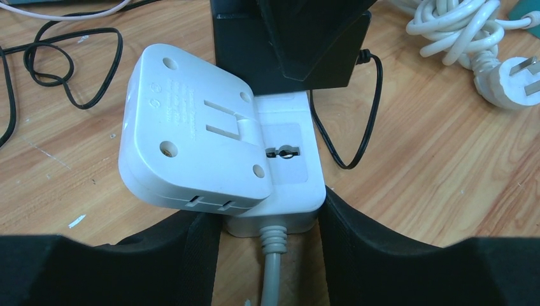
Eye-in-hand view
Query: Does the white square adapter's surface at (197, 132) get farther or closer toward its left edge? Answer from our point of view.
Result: Closer
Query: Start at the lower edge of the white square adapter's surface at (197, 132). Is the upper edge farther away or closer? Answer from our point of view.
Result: Farther away
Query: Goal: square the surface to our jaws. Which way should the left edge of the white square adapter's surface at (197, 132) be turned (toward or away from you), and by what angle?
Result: Turn it away from me by 39 deg
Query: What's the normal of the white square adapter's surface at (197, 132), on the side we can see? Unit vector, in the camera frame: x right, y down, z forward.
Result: [0.62, -0.51, -0.60]
